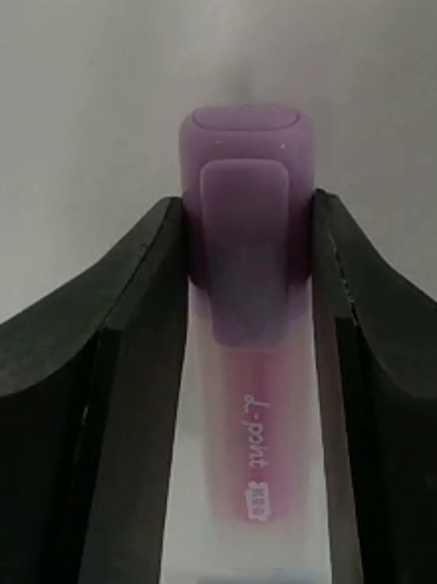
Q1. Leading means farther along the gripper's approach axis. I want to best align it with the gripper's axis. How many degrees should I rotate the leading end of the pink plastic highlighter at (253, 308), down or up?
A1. turn it down by 67 degrees

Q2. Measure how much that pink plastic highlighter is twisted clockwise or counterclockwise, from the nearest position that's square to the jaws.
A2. 0 degrees

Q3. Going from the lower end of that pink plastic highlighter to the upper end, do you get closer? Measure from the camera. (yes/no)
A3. yes

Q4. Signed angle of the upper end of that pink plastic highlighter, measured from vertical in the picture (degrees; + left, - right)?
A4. 2

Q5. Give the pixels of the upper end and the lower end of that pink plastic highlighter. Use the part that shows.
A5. (246, 106) and (261, 534)

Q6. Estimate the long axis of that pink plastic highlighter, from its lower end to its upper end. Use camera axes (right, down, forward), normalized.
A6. [-0.05, -0.77, -0.63]

